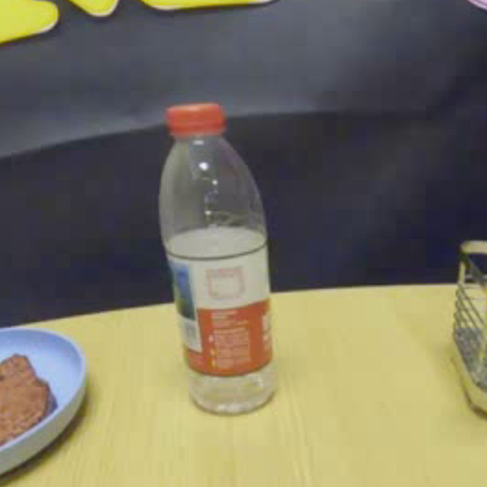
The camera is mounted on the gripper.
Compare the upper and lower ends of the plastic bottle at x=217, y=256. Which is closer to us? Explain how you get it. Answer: Ends: lower x=234, y=413; upper x=191, y=105
Axis, upper to lower (right, down, forward): x=0.08, y=0.98, z=0.20
Result: The upper end
